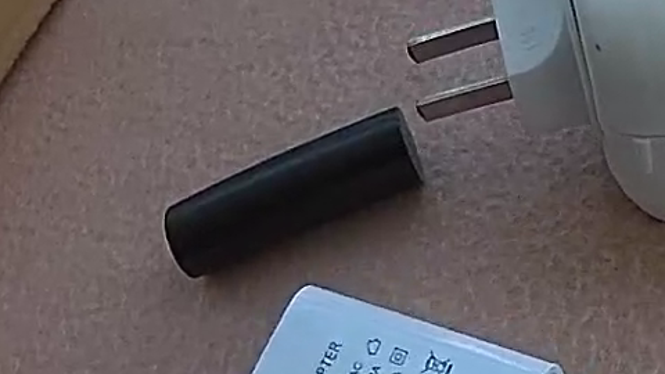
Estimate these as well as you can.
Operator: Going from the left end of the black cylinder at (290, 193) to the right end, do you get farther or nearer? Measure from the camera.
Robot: Nearer.
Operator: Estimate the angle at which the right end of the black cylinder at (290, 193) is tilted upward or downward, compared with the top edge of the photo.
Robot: Up by 25°.
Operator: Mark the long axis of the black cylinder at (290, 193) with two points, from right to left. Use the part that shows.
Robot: (412, 139) and (172, 253)
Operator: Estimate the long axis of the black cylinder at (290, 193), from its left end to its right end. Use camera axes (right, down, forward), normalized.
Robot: [0.90, -0.38, -0.23]
